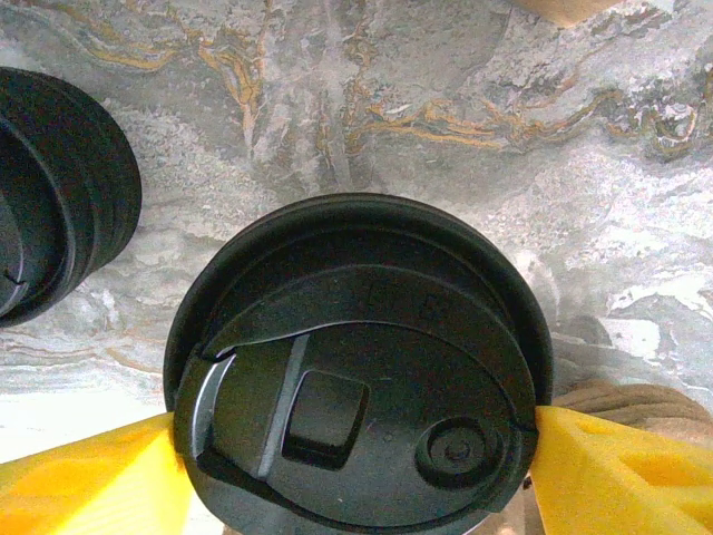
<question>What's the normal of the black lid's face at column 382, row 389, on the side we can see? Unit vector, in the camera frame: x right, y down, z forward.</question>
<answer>x=0.01, y=0.28, z=-0.96</answer>
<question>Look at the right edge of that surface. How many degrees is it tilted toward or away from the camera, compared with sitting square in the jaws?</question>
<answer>away from the camera by 1 degree</answer>
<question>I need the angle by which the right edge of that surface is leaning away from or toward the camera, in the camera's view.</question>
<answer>away from the camera by 4 degrees</answer>
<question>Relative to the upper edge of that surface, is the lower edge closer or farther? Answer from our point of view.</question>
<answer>farther</answer>
